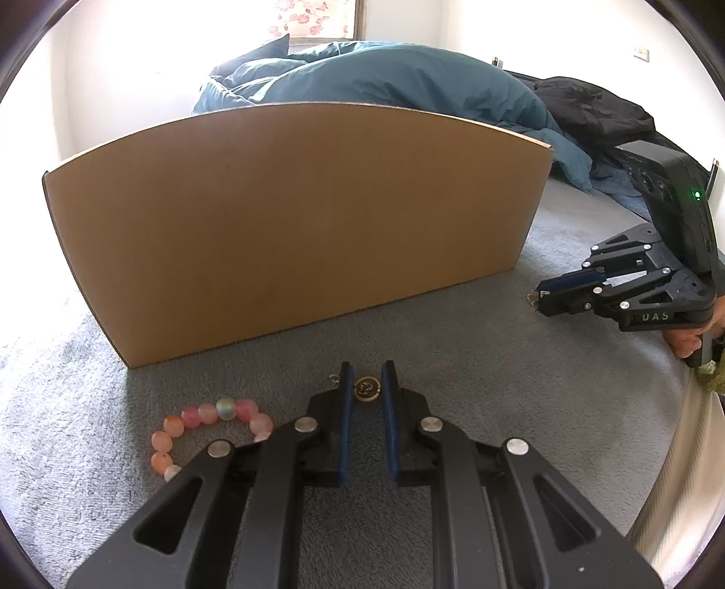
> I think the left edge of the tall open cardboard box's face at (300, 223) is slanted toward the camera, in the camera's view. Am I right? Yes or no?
Yes.
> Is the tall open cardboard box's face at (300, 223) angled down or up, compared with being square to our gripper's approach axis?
Down.
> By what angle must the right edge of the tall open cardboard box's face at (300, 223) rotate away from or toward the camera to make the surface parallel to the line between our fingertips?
Turn it toward the camera by 24 degrees.
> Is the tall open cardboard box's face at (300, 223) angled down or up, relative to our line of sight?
Down.
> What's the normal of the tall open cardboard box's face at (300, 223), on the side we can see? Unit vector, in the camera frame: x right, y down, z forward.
(0.41, 0.62, -0.67)
